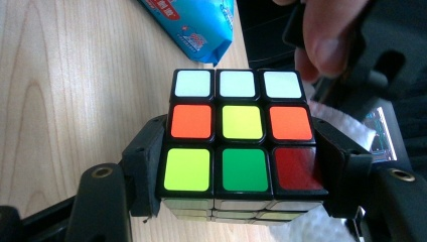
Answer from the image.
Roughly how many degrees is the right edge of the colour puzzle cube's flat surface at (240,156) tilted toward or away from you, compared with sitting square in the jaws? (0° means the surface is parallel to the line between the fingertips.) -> Toward by 2°
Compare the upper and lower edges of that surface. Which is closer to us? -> Lower
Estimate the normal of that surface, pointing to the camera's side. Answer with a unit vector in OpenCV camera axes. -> (-0.02, -0.50, -0.87)
